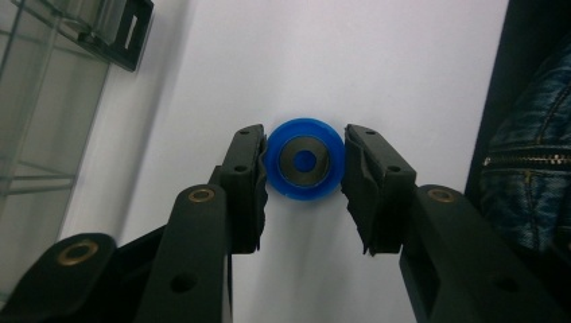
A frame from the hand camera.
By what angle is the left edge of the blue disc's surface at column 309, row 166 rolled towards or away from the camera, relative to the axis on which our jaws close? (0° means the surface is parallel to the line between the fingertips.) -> 0°
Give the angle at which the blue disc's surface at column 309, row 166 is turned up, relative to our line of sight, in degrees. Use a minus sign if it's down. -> -3
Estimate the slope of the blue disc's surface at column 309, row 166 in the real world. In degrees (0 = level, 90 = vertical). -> 4°
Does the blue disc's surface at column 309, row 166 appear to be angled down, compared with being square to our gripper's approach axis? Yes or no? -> no
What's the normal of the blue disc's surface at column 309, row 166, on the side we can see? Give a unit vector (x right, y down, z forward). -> x=0.00, y=0.03, z=-1.00
